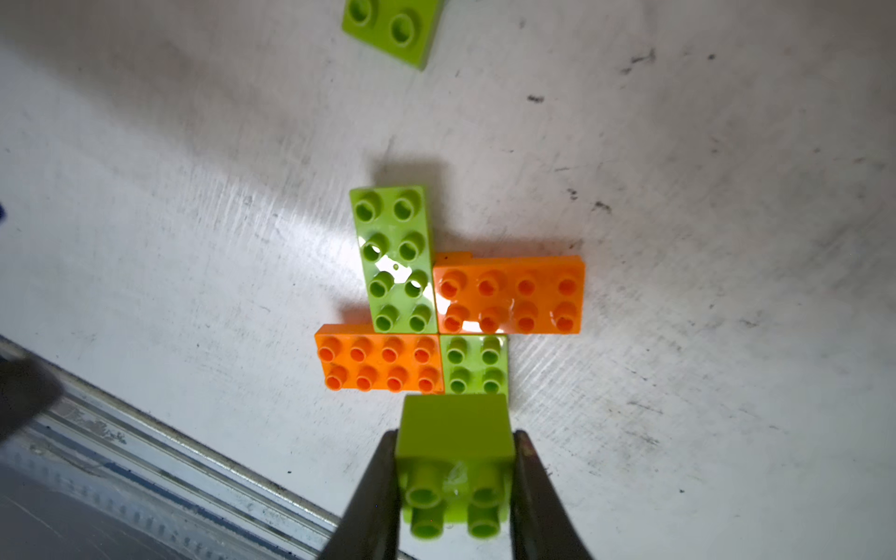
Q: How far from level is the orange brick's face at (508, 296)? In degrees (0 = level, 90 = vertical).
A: 4 deg
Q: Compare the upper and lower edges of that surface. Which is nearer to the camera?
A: upper
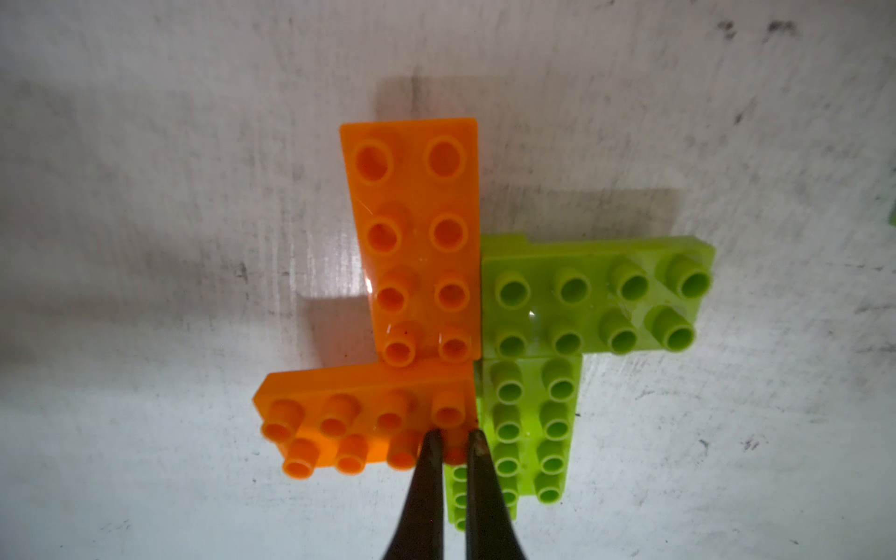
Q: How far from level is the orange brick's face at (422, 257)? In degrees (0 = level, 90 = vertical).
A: 2 deg
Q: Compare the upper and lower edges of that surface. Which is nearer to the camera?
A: upper
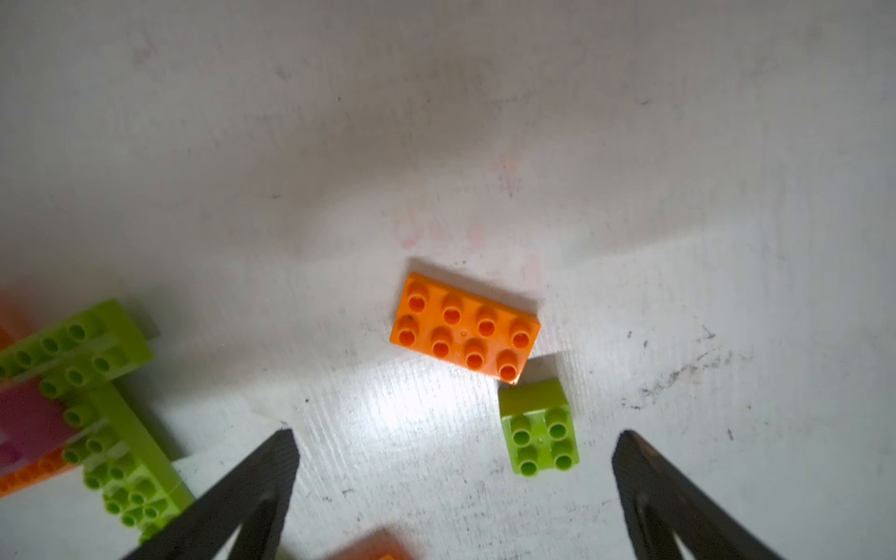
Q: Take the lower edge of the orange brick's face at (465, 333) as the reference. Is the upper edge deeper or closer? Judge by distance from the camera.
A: closer
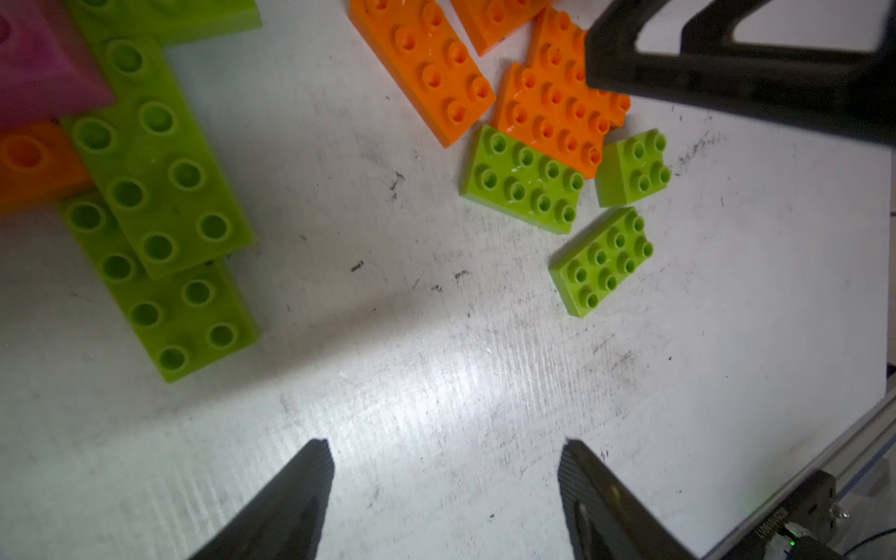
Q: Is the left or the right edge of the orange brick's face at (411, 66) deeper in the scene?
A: right
